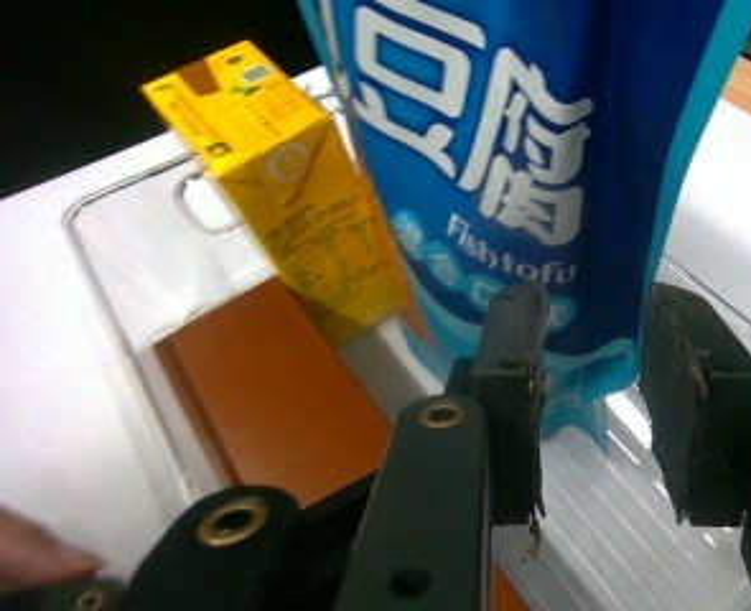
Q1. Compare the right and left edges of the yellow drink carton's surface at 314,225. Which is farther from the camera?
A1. Right

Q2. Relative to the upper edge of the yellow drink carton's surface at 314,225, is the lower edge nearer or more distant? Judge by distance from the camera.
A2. More distant

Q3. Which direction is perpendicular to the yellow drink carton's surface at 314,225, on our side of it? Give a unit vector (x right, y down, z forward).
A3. [0.53, 0.59, -0.62]

